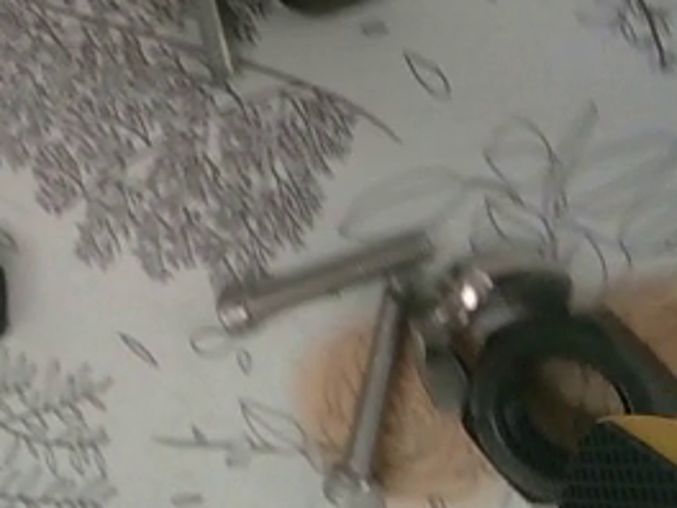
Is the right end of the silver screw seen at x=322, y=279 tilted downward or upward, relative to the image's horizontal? up
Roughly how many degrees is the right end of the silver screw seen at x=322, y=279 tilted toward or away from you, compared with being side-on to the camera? toward by 20°
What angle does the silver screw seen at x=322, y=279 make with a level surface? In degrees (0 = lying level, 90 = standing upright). 3°
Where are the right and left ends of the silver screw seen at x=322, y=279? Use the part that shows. x=431, y=241 and x=217, y=316
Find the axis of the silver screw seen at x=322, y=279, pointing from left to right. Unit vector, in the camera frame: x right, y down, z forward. [0.89, -0.34, -0.31]
